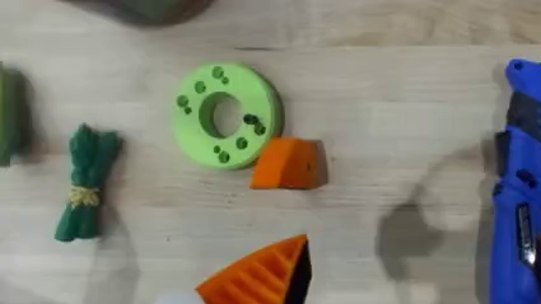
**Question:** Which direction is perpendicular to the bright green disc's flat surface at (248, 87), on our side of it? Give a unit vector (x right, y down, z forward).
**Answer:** x=-0.37, y=-0.07, z=-0.93

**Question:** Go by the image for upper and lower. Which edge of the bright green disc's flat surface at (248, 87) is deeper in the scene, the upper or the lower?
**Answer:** the upper edge

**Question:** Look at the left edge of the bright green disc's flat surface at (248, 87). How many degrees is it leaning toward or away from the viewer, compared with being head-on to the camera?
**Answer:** 24 degrees away from the viewer

